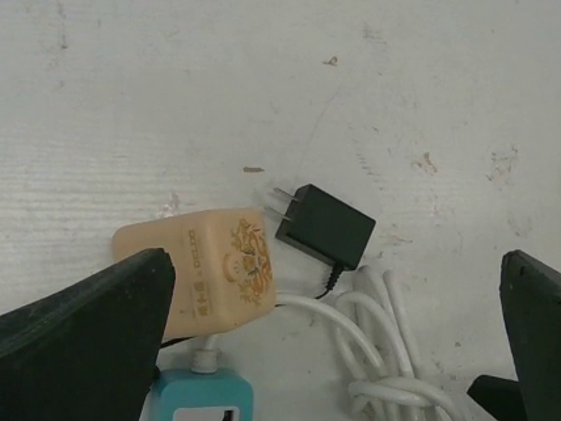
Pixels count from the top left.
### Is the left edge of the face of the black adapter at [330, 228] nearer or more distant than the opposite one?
nearer

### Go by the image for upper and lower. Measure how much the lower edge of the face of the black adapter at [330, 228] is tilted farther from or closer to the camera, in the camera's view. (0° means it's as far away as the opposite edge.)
3° closer

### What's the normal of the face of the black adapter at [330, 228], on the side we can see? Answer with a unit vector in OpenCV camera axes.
[0.30, -0.08, -0.95]

